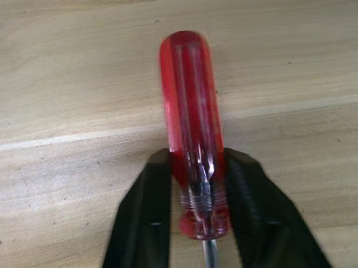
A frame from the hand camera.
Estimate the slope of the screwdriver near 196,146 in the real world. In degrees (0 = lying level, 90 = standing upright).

4 deg

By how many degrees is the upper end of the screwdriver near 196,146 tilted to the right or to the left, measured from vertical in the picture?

7 deg to the left

